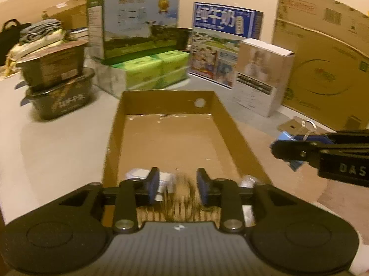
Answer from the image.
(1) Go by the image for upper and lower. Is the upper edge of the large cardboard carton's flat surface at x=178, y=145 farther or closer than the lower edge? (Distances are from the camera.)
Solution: farther
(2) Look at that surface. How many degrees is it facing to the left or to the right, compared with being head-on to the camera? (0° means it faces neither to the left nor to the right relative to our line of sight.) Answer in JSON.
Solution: {"direction": "right", "degrees": 6}
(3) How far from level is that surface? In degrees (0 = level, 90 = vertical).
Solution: 0°
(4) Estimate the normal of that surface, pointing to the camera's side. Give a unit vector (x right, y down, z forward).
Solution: x=0.09, y=-0.76, z=-0.64
